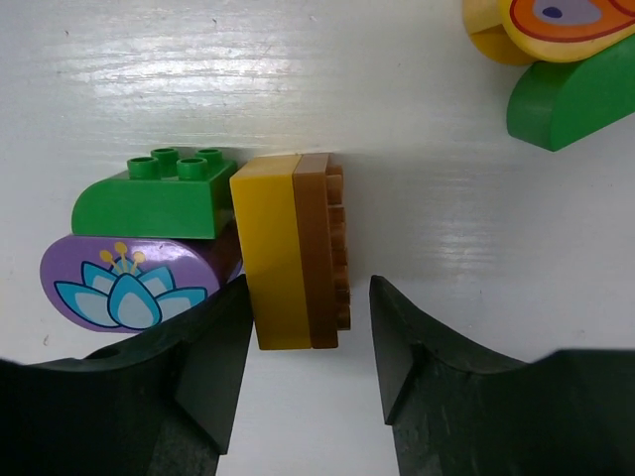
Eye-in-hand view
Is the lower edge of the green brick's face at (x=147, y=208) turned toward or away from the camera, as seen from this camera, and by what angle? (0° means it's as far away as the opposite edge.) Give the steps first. Normal (right, down, forward): (-0.09, 0.32, -0.94)
Result: 17° away from the camera
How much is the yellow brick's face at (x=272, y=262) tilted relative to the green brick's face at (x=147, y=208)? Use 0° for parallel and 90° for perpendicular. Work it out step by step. Normal (right, down, forward): (-0.09, 0.37, -0.93)
Other normal: (-0.09, 0.32, -0.94)
Result: 3°
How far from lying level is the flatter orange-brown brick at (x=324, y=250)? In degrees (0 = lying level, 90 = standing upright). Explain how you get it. Ends: lower (x=331, y=347); upper (x=316, y=153)
Axis, upper to lower (right, down, forward): (0.08, 0.93, 0.35)
Up: (-0.06, 0.39, -0.92)
Result: 2°
